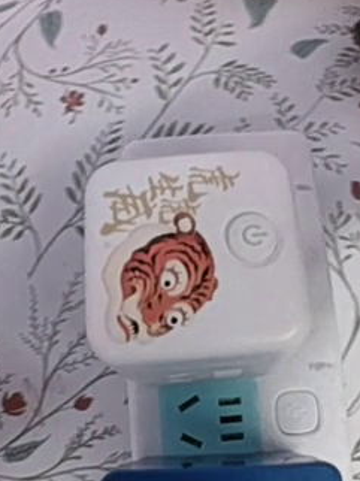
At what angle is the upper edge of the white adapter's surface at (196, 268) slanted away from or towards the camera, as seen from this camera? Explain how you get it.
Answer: Normal (right, down, forward): [-0.03, -0.36, -0.93]
Result: 18 degrees away from the camera.
